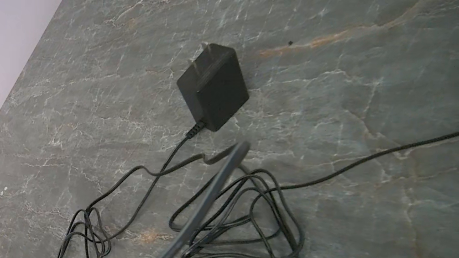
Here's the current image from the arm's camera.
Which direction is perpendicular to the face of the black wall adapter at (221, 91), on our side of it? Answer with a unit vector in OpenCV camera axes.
x=0.70, y=0.39, z=-0.59
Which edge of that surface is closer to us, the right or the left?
left
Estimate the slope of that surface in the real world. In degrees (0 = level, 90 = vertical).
89 deg
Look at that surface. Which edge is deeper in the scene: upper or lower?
lower
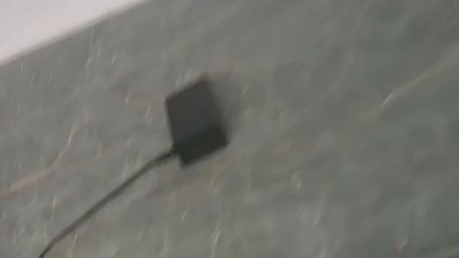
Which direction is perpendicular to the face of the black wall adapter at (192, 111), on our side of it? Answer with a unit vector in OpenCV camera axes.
x=-0.29, y=-0.66, z=-0.70
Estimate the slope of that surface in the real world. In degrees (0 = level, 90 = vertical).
1 deg
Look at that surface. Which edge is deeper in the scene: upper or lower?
upper
